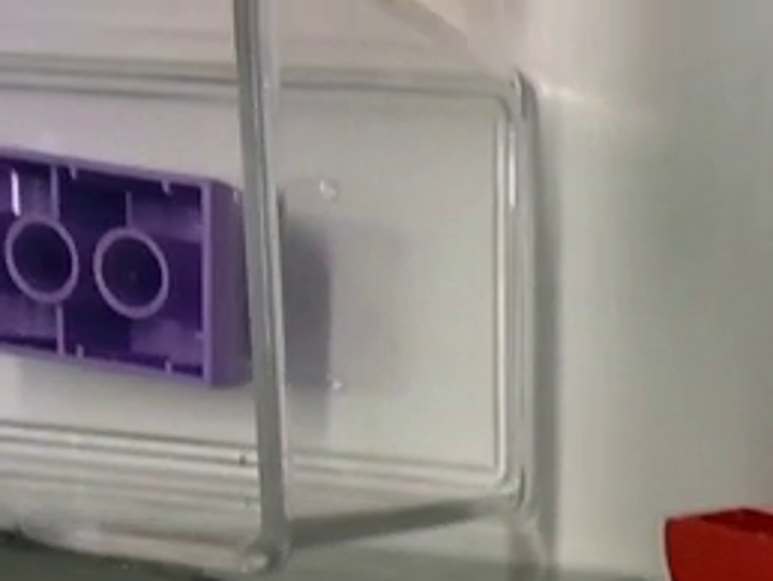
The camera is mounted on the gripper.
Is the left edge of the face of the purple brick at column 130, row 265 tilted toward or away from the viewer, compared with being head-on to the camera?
away

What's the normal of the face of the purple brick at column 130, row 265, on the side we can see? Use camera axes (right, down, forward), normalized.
(-0.58, -0.02, -0.81)

